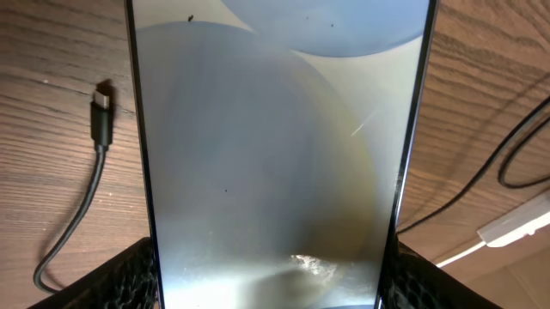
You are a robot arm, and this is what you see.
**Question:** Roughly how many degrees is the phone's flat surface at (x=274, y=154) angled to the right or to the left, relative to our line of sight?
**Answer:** Right by 4°

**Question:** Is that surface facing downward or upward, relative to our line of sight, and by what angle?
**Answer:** Down by 18°

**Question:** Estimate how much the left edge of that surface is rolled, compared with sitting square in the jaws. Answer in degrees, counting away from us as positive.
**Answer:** -5

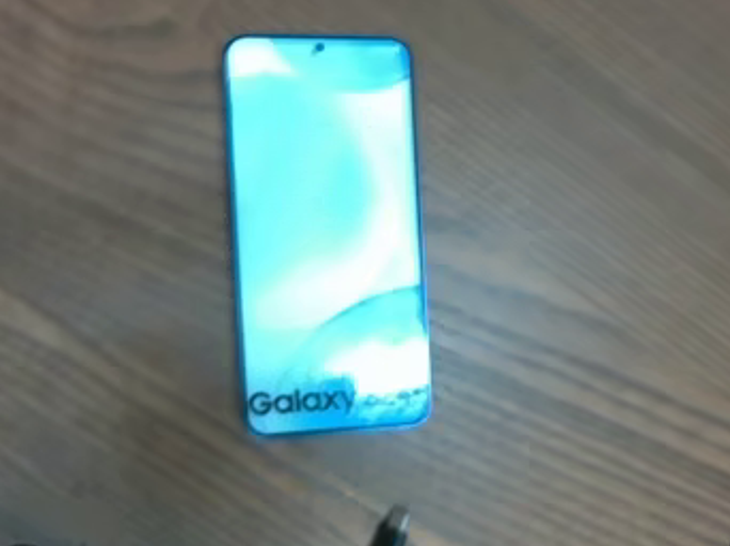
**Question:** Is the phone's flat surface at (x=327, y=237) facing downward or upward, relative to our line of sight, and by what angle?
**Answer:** Up by 8°

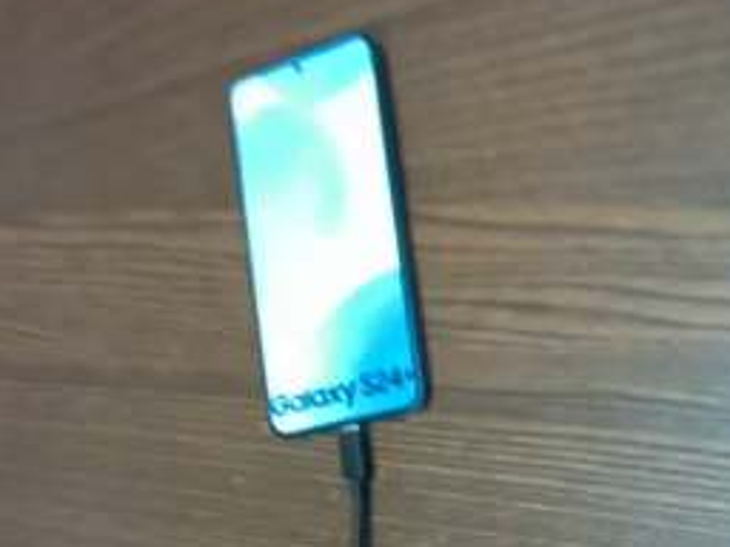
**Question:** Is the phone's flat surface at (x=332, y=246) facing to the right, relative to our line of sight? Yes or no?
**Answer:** No

